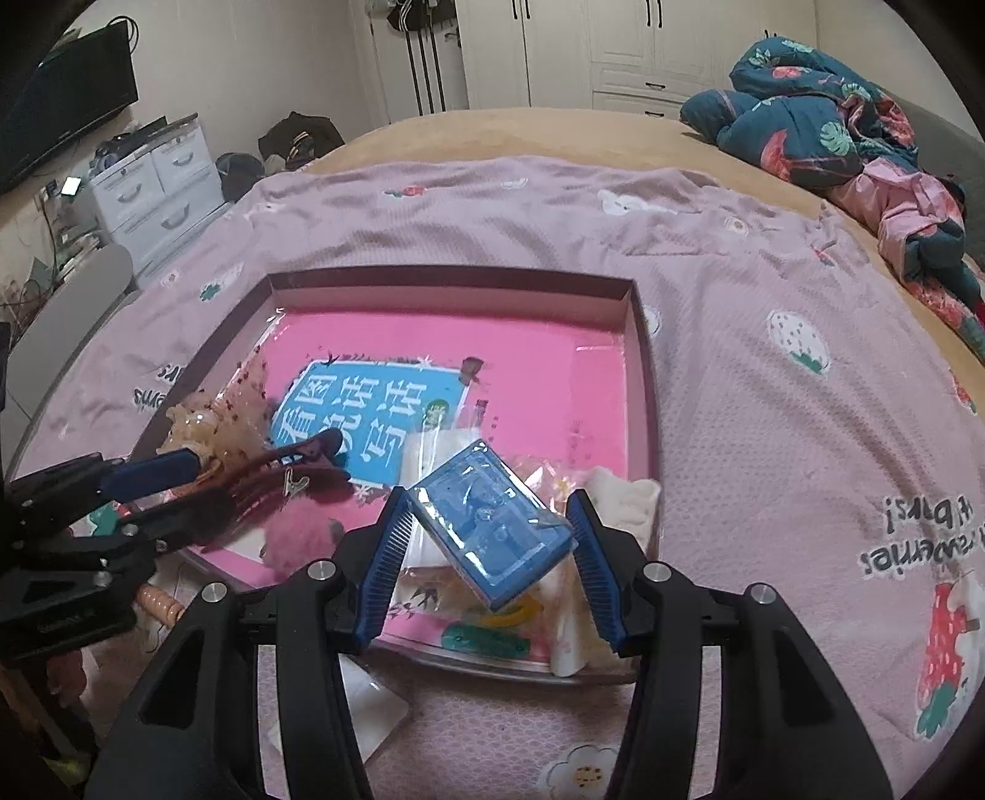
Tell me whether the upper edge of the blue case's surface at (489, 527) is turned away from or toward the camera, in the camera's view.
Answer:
away
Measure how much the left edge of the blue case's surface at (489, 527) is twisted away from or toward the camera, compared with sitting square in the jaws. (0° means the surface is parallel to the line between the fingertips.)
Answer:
away by 6 degrees
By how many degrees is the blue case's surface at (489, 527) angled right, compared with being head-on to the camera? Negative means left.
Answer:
-6
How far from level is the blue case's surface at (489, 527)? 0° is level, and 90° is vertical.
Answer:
1 degree
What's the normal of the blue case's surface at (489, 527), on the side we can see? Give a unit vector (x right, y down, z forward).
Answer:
[-0.10, -0.61, -0.79]
